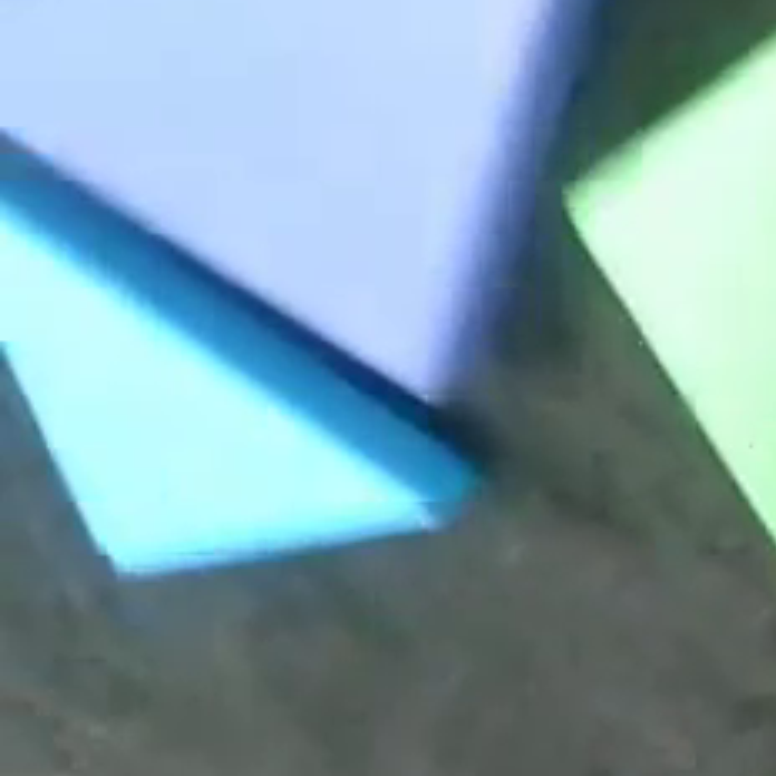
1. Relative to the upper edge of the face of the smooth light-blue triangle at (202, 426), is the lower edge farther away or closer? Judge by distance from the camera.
Farther away
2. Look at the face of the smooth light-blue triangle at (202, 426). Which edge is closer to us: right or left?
The right edge
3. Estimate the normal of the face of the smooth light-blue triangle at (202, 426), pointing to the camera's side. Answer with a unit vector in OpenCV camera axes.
x=-0.63, y=0.31, z=-0.71
